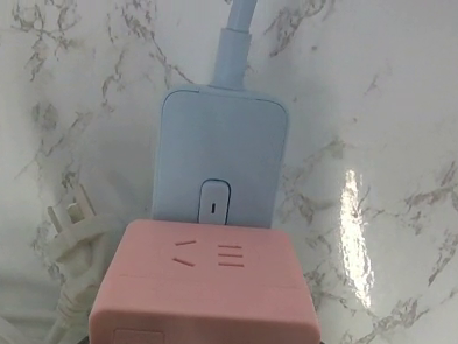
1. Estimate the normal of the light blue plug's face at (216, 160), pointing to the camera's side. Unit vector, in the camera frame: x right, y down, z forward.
(-0.03, -0.06, -1.00)
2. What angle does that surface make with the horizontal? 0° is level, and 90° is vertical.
9 degrees.
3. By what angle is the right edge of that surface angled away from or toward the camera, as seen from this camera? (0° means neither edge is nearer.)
4 degrees toward.
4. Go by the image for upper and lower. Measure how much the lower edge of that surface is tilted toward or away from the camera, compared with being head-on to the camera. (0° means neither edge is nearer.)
5 degrees toward.
